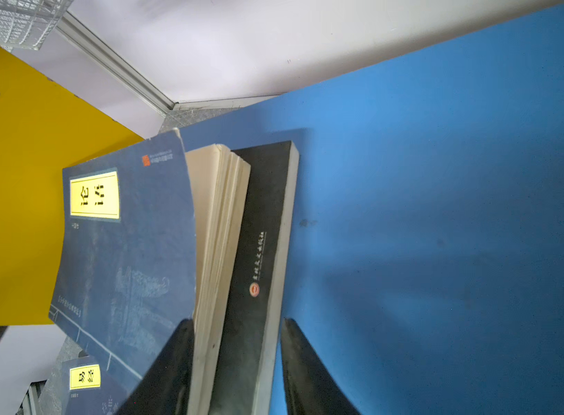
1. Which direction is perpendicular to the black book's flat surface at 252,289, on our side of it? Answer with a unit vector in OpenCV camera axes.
x=-0.41, y=-0.31, z=-0.86
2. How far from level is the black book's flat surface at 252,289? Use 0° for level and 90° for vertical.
1 deg
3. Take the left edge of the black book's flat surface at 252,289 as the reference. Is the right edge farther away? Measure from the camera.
no
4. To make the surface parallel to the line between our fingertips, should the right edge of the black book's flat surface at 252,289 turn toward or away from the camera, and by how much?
turn it 35 deg away from the camera
